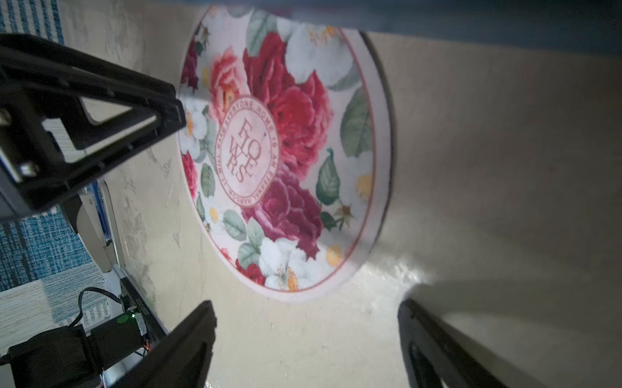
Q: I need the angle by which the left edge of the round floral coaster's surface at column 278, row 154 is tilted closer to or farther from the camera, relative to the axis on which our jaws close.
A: farther from the camera by 36°
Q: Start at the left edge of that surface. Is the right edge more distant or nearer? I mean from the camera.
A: nearer
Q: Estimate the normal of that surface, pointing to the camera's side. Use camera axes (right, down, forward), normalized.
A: [-0.58, 0.20, -0.79]
